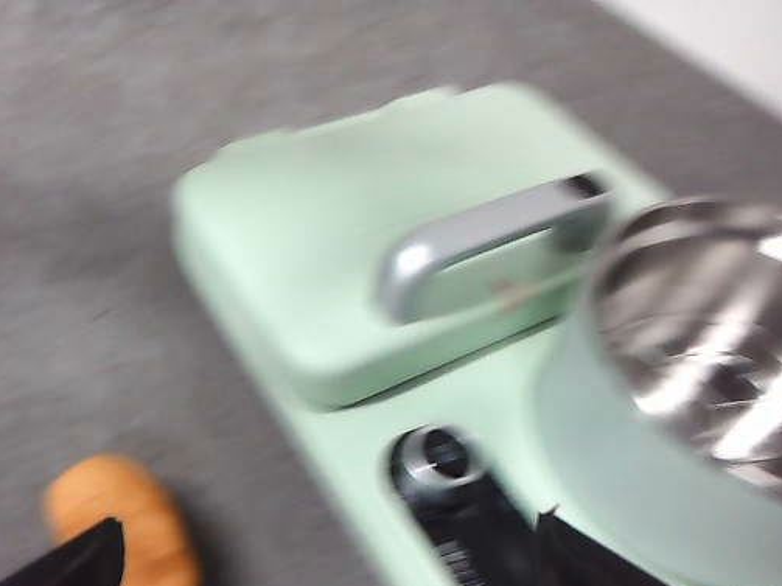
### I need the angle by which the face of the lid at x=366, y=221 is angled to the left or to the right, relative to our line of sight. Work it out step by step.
Normal (right, down, forward): (0.13, -0.68, -0.72)
Result: to the right by 9 deg

